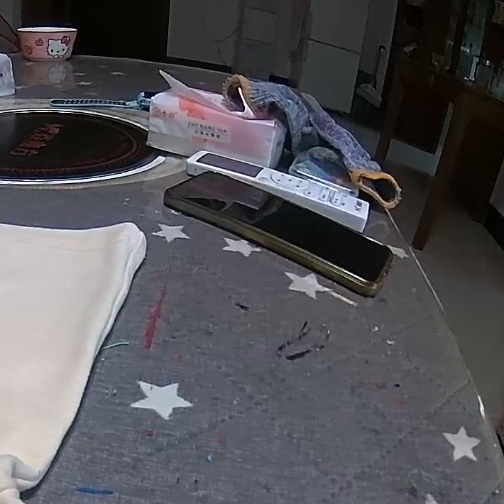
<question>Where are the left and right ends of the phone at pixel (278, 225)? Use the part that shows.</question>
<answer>(168, 181) and (384, 278)</answer>
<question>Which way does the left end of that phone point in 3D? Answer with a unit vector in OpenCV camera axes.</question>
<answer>[-0.88, -0.39, 0.27]</answer>
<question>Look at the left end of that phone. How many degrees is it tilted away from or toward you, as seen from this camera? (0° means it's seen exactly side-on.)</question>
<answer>15° away.</answer>
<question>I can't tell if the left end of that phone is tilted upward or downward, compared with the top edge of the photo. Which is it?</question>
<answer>Up.</answer>
